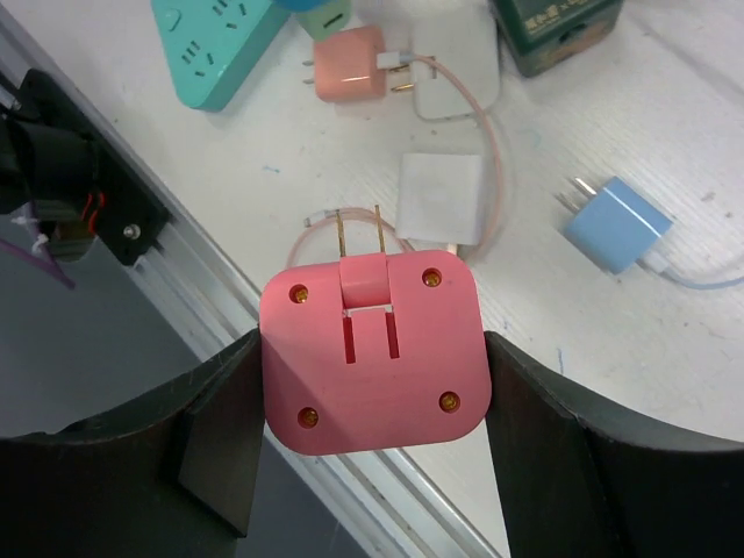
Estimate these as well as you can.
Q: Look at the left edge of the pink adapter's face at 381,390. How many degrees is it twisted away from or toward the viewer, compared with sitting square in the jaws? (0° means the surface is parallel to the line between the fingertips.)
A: away from the viewer by 2 deg
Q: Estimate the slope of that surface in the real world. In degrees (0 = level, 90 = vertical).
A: 26 deg
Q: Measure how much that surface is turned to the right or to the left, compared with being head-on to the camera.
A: to the left by 2 deg
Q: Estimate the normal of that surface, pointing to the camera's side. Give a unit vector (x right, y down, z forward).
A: x=-0.05, y=-0.21, z=-0.98
